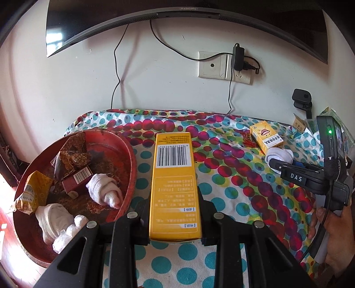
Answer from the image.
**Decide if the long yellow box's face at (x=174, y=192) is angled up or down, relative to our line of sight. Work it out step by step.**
Normal (right, down, forward): (-0.06, -0.67, -0.74)
Result: Up

